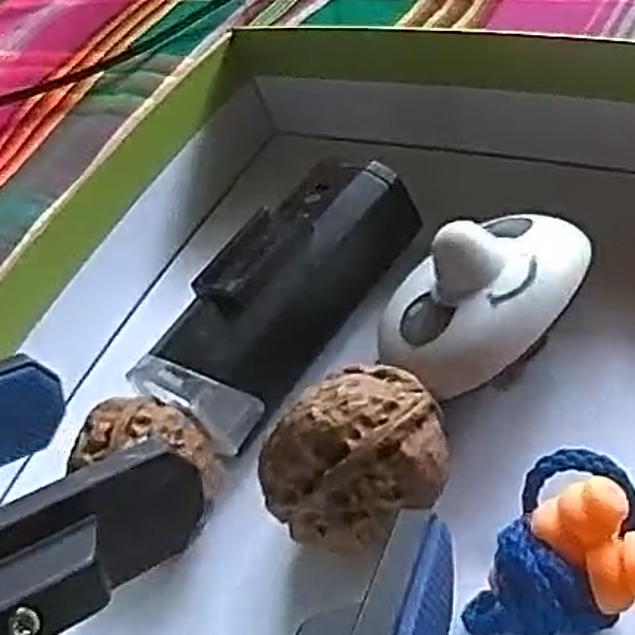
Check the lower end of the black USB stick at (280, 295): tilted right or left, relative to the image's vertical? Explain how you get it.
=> Ends: lower (177, 426); upper (387, 167)
Result: left
